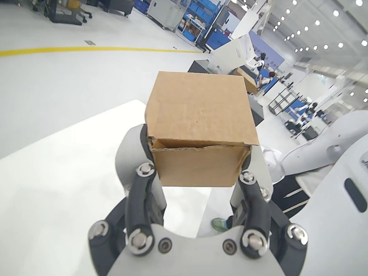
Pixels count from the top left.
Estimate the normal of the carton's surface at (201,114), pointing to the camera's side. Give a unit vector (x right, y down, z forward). x=-0.02, y=-0.54, z=-0.84
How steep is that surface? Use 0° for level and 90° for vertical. 33°.
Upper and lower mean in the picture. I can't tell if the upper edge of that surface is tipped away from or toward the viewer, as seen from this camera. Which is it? Away from the viewer.
